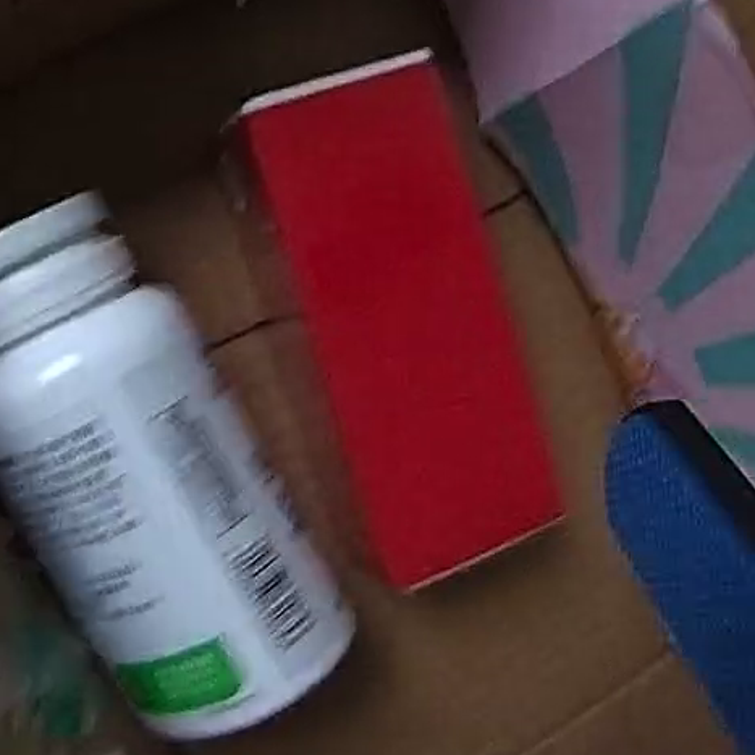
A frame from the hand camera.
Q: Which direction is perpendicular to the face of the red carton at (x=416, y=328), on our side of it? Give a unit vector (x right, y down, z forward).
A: [0.33, 0.06, -0.94]
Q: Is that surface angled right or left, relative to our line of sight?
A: Right
